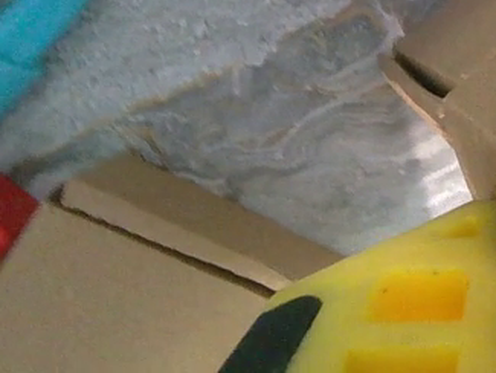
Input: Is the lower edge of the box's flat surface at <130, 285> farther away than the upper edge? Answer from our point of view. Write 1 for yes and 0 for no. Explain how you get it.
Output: Normal (right, down, forward): (-0.18, 0.30, -0.94)
Result: 1
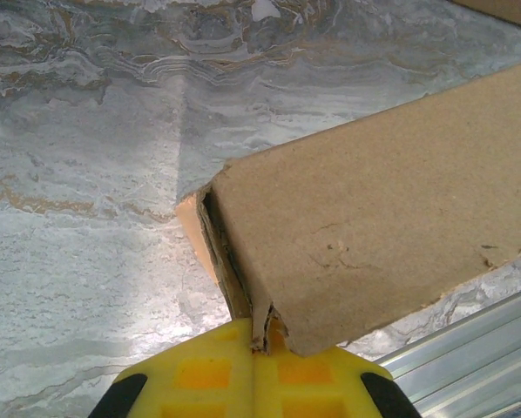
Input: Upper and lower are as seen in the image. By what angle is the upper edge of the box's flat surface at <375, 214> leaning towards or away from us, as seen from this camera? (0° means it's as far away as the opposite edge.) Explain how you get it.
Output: Normal (right, down, forward): (0.09, -0.41, -0.91)
Result: 25 degrees away
